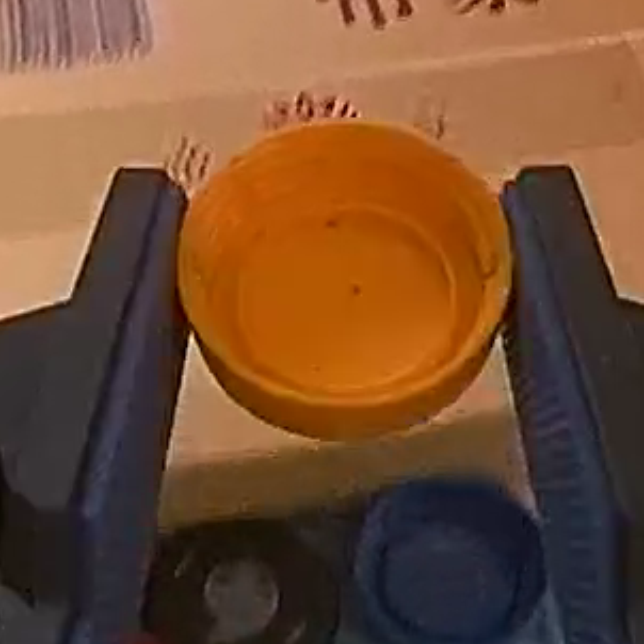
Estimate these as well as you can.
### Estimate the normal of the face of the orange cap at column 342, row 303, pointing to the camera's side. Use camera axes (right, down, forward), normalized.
x=0.00, y=-0.49, z=-0.87

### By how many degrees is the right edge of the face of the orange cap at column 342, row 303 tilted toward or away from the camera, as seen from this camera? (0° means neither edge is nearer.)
away by 1°

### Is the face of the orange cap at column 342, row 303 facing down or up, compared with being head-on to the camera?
up

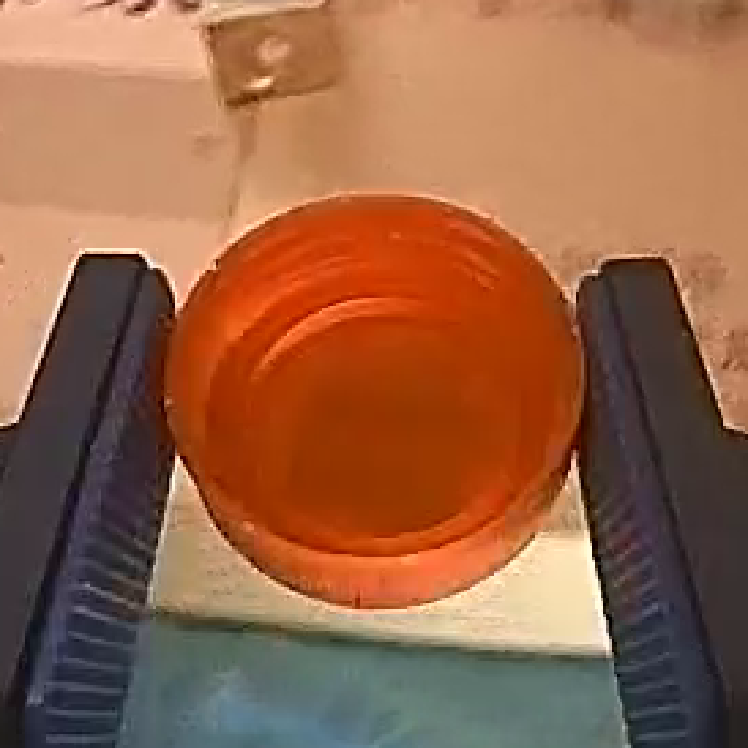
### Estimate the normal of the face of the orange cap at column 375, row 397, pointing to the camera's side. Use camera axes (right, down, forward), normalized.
x=-0.04, y=-0.28, z=-0.96

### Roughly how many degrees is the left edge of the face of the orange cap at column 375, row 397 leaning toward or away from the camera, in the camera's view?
away by 3°

